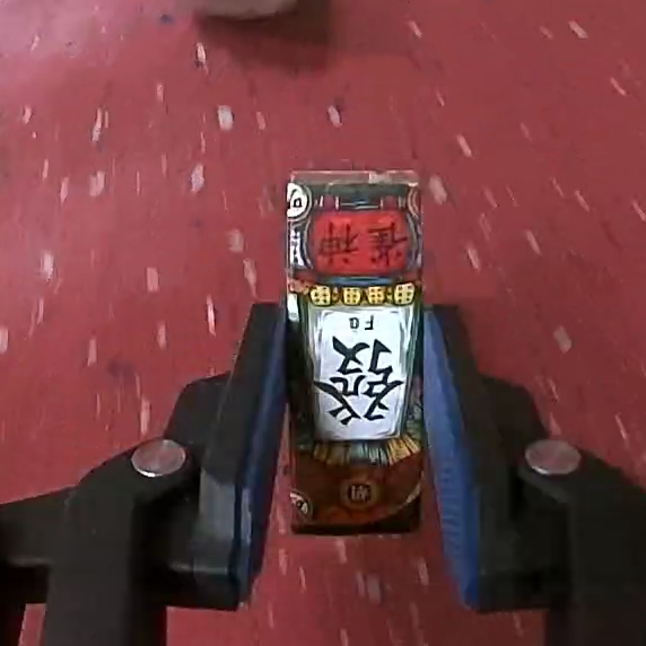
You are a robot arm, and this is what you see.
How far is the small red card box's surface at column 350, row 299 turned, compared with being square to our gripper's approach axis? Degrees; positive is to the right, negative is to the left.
1
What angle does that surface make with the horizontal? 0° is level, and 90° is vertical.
11°
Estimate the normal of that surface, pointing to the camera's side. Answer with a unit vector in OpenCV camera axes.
(-0.02, 0.08, -1.00)
